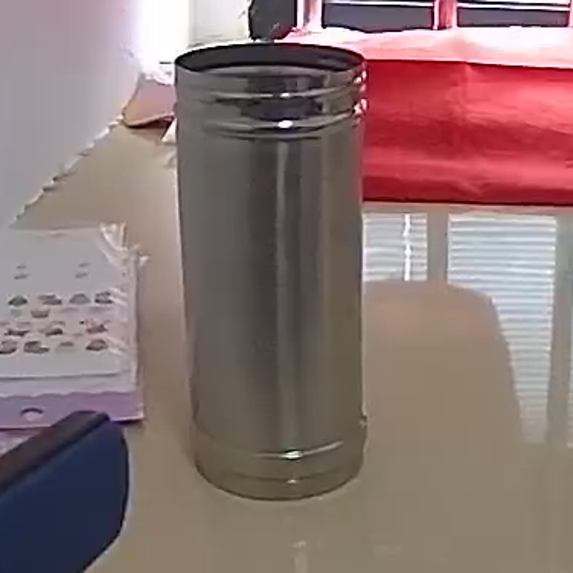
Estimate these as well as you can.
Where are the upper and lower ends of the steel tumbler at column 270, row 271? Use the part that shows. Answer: column 270, row 42 and column 277, row 500
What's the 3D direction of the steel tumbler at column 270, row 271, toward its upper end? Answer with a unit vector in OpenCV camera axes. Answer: (-0.01, -0.94, -0.33)
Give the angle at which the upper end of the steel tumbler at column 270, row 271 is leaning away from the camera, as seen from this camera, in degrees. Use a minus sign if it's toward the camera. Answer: -20
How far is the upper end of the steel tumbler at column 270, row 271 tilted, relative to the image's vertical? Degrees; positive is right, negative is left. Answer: -1
